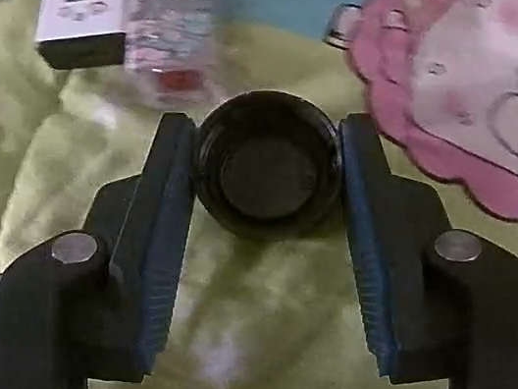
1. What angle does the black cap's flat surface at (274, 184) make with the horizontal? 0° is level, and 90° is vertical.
19°
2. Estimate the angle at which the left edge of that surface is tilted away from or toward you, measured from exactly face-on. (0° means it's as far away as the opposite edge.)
Away from me by 7°
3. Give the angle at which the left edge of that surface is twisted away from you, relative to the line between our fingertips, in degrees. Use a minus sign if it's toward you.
8
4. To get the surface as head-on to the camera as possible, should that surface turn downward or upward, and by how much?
Turn it upward by 1°
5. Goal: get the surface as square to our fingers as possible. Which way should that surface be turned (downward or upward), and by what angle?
Turn it downward by 34°
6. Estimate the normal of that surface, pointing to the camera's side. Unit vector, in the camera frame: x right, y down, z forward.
[-0.15, 0.04, -0.99]
